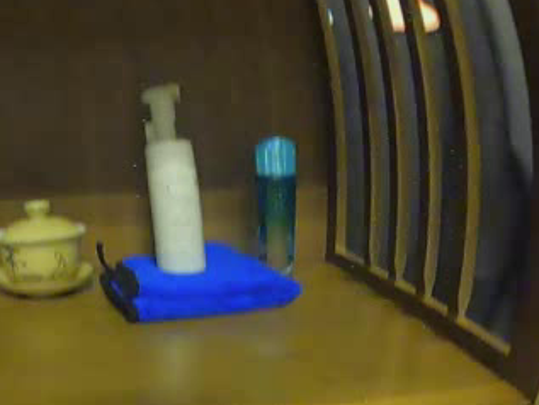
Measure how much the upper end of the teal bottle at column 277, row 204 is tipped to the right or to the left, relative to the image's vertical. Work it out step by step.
Ends: upper column 274, row 135; lower column 275, row 274
Result: 0 degrees.

